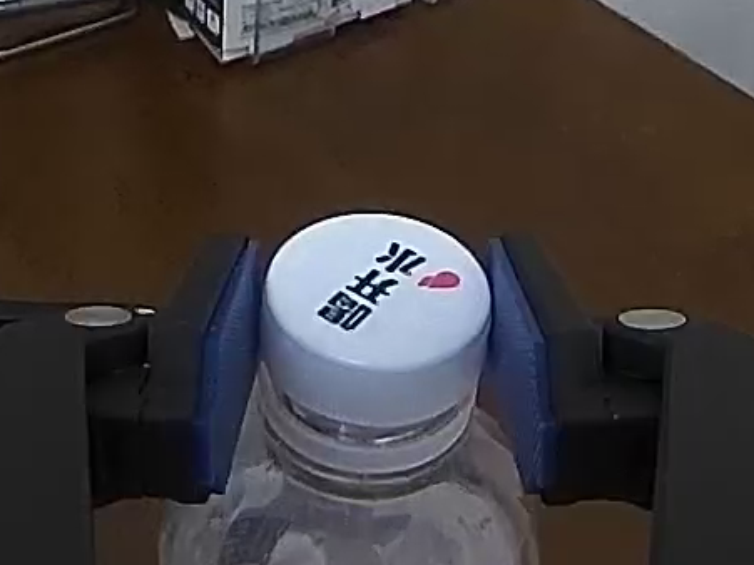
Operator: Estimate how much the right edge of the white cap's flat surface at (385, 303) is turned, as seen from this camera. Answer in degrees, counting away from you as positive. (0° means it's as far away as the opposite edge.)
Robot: 1
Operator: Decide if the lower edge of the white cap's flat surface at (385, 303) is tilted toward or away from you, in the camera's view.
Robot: Toward.
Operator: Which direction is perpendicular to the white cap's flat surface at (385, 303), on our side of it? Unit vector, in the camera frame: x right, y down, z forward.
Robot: (0.01, -0.62, -0.78)
